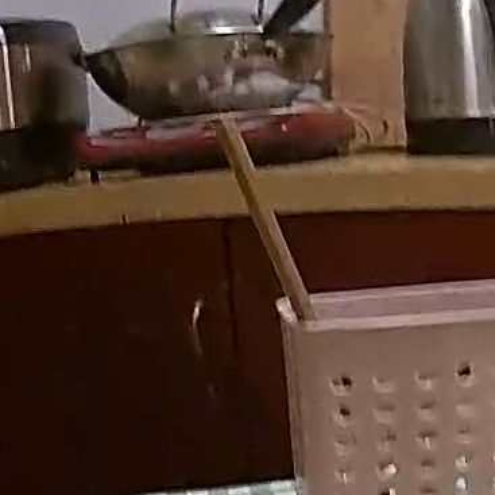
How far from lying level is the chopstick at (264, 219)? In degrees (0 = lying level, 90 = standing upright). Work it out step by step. Ends: upper (219, 116); lower (308, 322)
Axis, lower to upper (right, down, forward): [-0.38, -0.85, -0.36]
Up: [-0.08, -0.99, -0.13]
Result: 67 degrees.
